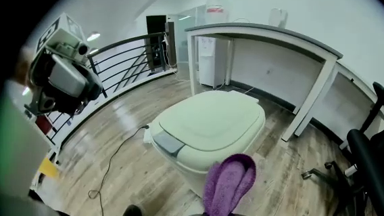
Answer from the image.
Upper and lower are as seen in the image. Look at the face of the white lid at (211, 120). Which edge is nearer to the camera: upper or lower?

lower

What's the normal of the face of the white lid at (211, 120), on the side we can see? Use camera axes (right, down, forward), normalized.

(-0.10, -0.89, -0.45)

